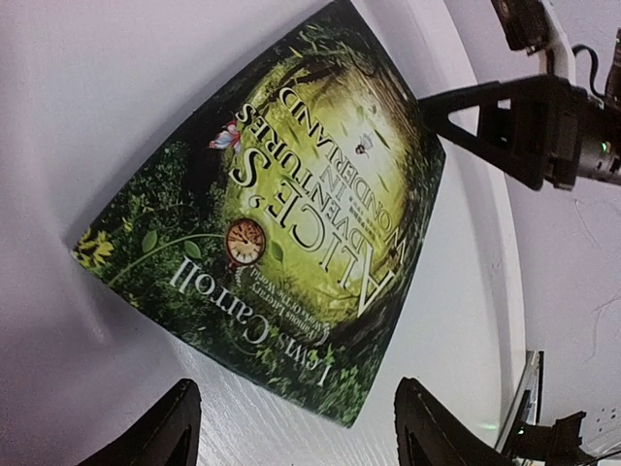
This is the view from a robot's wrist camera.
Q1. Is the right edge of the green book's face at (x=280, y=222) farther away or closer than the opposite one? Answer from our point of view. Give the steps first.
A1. Normal (right, down, forward): [0.66, -0.09, -0.74]
Result: farther away

